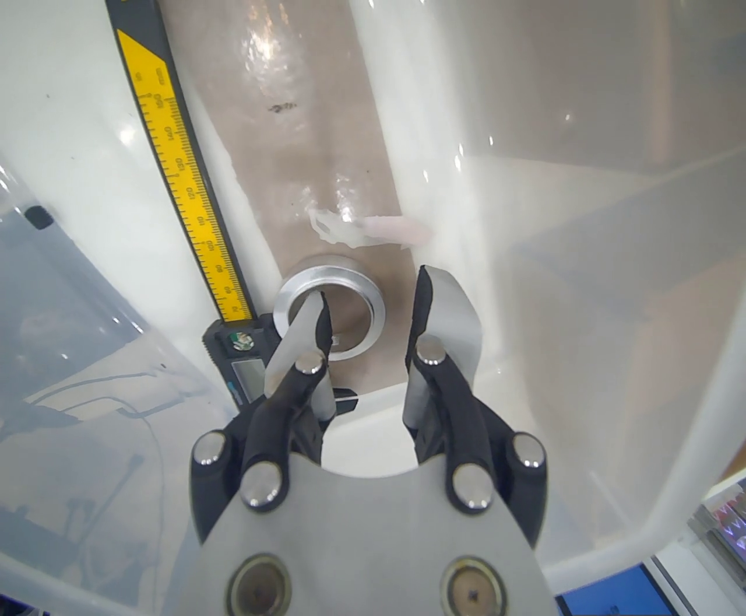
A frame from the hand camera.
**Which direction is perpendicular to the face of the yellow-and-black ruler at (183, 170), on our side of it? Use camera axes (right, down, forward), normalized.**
[0.10, 0.48, -0.87]

